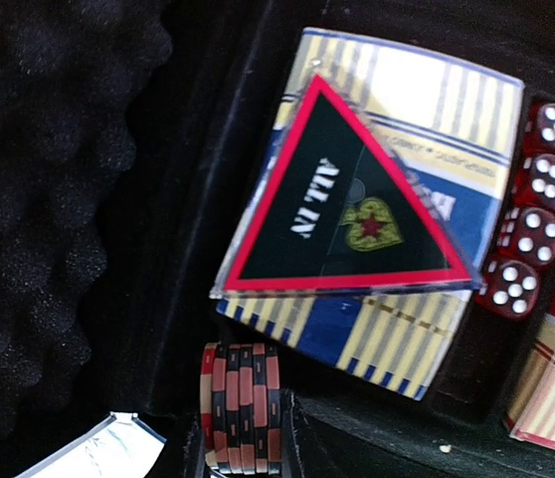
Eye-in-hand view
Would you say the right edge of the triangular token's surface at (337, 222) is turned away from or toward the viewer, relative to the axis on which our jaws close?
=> Toward
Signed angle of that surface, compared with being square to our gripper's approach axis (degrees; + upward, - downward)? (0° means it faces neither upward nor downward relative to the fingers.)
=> 26
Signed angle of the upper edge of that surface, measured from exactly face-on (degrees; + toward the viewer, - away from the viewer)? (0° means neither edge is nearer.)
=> -3
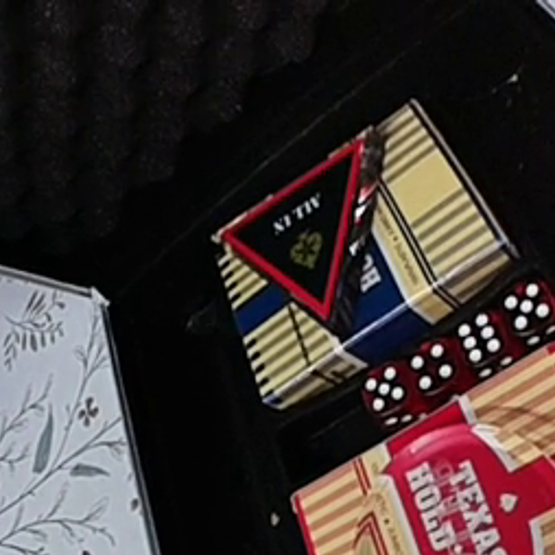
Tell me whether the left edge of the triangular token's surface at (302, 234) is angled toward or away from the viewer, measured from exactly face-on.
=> Away
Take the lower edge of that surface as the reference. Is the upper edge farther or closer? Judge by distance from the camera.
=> Farther
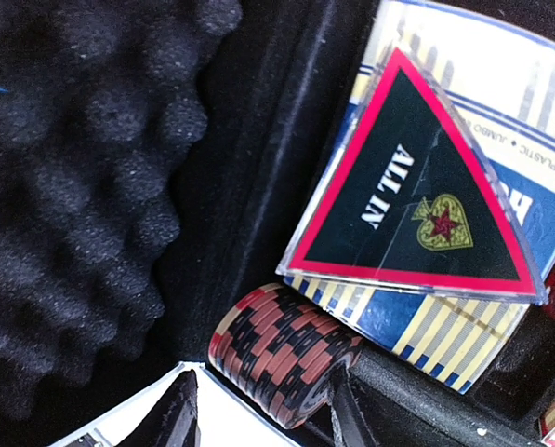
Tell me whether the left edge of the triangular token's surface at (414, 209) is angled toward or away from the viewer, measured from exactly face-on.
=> Away
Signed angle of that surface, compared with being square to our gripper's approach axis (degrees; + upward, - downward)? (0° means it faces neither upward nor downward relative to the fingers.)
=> 19
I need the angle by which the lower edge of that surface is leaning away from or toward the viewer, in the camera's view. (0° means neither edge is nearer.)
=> 4° away
